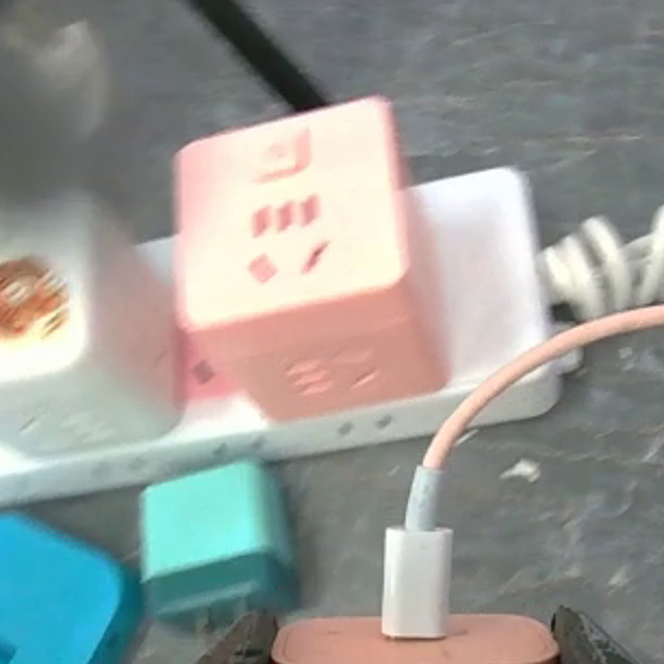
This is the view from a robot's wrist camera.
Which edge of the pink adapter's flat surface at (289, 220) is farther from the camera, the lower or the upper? Upper
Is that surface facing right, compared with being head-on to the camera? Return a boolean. False
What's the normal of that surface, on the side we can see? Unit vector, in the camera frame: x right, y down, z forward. [-0.28, -0.48, -0.83]
